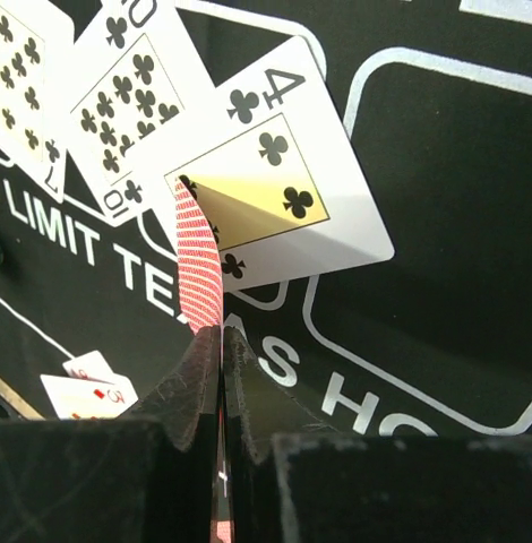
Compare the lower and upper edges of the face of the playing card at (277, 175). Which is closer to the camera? The upper edge.
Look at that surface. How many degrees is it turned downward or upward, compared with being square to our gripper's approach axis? Upward by 10 degrees.
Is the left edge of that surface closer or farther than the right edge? Farther.
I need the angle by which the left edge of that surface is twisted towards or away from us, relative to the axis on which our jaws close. Away from us by 38 degrees.
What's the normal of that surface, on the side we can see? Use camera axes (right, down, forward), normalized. x=-0.56, y=0.45, z=-0.69
